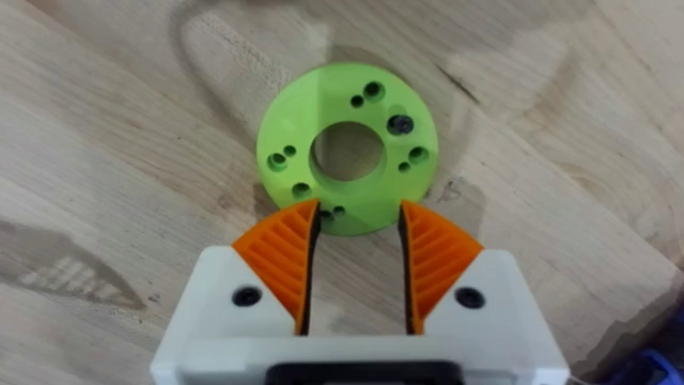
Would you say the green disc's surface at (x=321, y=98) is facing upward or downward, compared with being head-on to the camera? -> Down.
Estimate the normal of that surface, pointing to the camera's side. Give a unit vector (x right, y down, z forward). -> [0.02, 0.42, -0.91]
